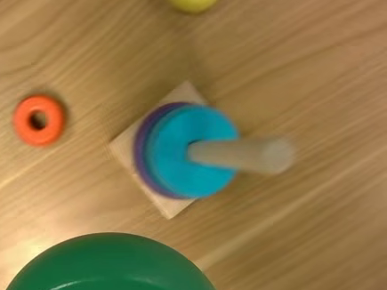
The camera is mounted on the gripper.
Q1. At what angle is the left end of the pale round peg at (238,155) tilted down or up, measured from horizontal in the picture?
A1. 2° up

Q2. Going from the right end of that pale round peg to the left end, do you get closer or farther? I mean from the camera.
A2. Farther

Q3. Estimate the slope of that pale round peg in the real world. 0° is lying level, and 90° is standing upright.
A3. 87°

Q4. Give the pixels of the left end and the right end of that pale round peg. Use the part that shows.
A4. (188,152) and (294,157)

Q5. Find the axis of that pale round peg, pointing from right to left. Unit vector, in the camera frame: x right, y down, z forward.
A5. x=-0.30, y=0.00, z=0.95

